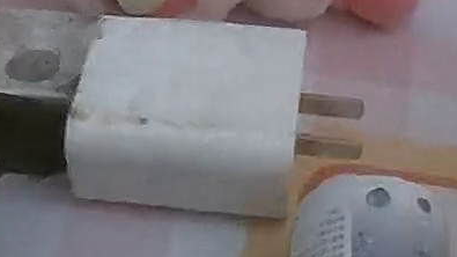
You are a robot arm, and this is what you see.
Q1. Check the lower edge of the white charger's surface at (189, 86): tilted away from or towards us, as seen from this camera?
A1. Towards.

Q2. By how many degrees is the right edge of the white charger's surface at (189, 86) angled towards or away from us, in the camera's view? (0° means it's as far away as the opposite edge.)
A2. Towards by 3°.

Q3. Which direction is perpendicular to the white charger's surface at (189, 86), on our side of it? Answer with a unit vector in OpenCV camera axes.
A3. (-0.01, -0.60, -0.80)

